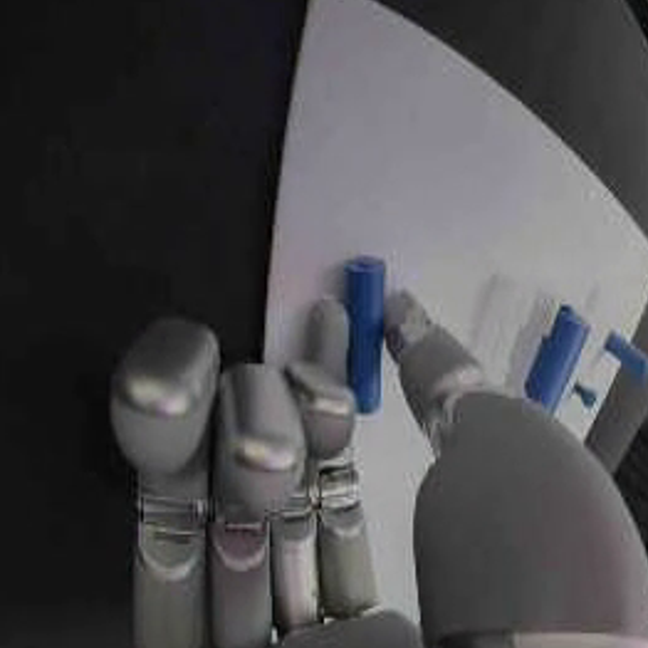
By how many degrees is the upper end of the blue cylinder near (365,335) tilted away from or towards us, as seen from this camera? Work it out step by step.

Ends: upper (362,258); lower (368,411)
Axis, lower to upper (right, down, forward): [-0.12, -0.83, -0.54]
Result: 36 deg towards

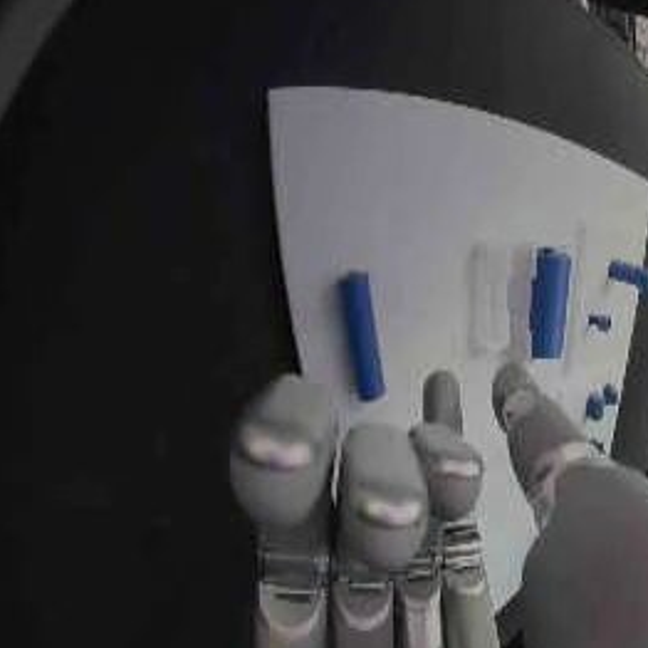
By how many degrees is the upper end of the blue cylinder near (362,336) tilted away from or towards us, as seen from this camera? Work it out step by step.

Ends: upper (353,272); lower (373,399)
Axis, lower to upper (right, down, forward): [-0.23, -0.96, -0.18]
Result: 14 deg towards

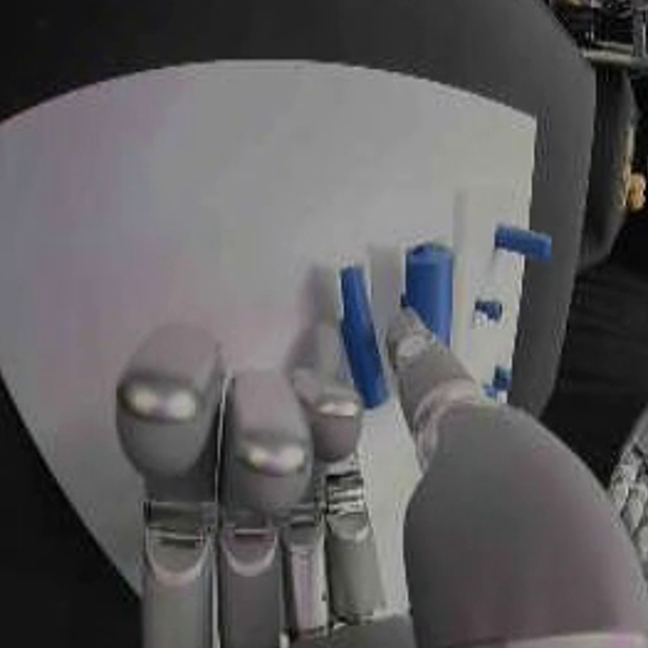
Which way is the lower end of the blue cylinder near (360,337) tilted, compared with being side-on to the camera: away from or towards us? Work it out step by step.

Ends: lower (373,407); upper (348,267)
Axis, upper to lower (right, down, forward): [0.25, 0.92, 0.30]
Result: away

